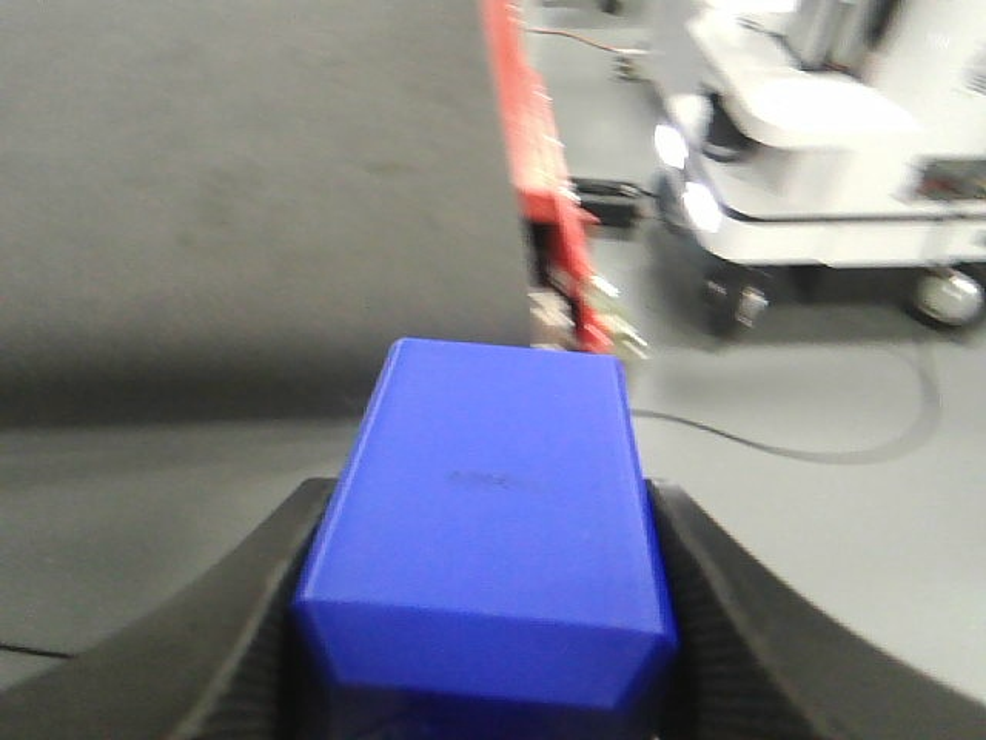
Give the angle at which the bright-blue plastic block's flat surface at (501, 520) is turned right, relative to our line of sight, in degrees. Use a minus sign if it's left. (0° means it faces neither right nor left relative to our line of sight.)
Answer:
3
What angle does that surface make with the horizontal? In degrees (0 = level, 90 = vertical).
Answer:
17°
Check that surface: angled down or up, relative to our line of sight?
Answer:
Up
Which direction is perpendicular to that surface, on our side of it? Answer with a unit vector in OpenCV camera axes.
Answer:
[0.03, -0.88, -0.48]
